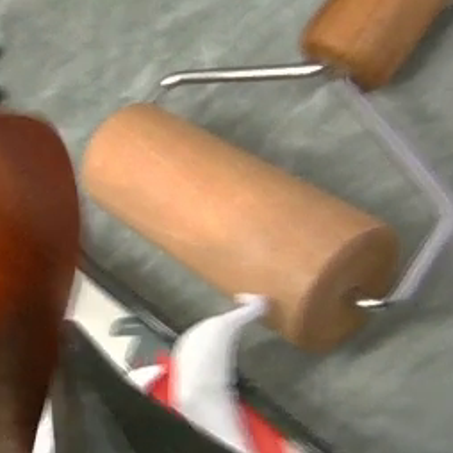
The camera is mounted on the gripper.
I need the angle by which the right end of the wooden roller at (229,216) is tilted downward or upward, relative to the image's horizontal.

downward by 31 degrees

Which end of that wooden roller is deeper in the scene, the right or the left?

the left end

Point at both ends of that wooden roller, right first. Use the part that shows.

(376,304) and (94,135)

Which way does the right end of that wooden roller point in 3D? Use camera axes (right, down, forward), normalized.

(0.70, 0.45, -0.55)

